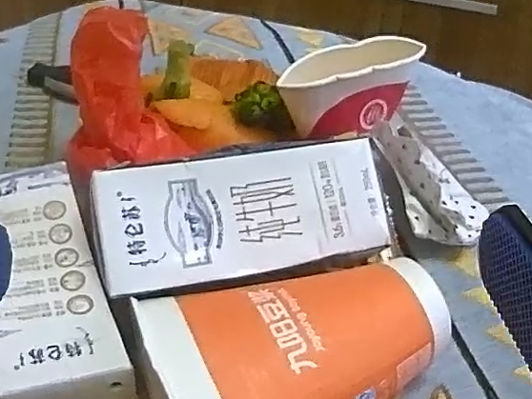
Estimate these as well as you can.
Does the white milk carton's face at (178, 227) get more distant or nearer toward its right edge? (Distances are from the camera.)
More distant
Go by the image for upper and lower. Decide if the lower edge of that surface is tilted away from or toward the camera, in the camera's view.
Toward the camera
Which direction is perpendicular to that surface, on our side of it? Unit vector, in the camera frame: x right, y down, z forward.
[0.33, -0.22, -0.92]
